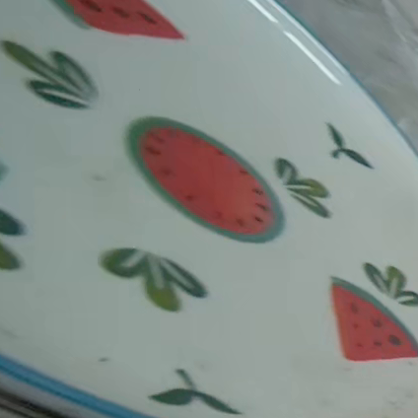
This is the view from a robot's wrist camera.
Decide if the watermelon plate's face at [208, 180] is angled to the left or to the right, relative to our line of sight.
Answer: right
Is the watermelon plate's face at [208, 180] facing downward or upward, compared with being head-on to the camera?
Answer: up
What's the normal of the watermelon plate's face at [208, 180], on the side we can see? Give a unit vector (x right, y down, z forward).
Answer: x=0.51, y=-0.61, z=-0.61
